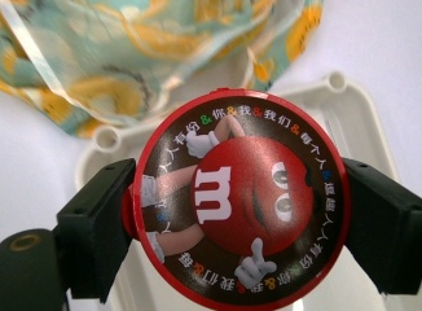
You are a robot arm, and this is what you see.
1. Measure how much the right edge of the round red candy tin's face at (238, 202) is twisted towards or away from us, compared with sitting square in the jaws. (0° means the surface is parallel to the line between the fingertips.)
3 degrees away
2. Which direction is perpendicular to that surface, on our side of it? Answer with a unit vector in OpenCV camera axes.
x=0.06, y=-0.05, z=-1.00
